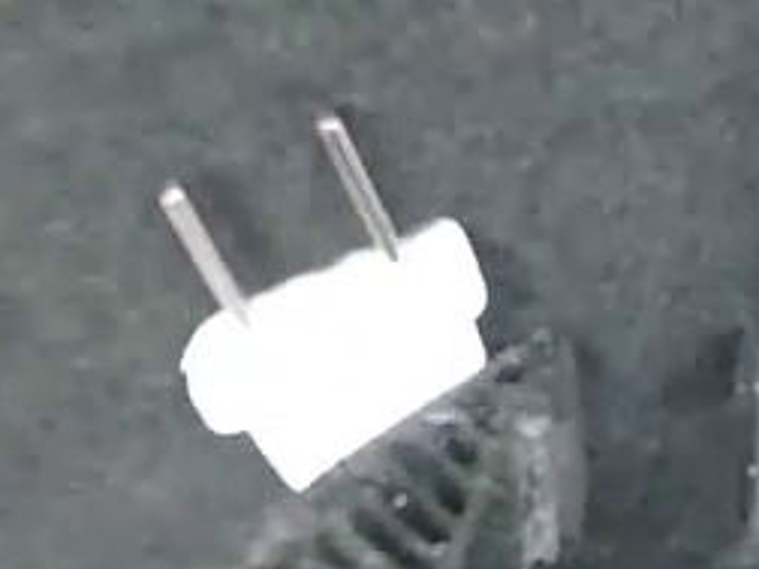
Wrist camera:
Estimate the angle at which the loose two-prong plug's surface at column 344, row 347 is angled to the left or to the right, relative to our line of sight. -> To the right by 3°
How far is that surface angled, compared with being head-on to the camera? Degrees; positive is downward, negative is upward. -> 30
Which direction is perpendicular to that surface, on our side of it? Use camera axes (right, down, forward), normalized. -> [0.06, 0.47, -0.88]
